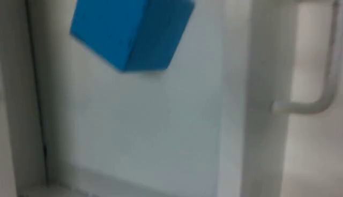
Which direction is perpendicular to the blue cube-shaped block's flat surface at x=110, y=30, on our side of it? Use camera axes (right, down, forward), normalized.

(-0.48, 0.17, -0.86)

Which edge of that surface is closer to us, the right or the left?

right

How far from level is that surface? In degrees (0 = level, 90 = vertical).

13 degrees

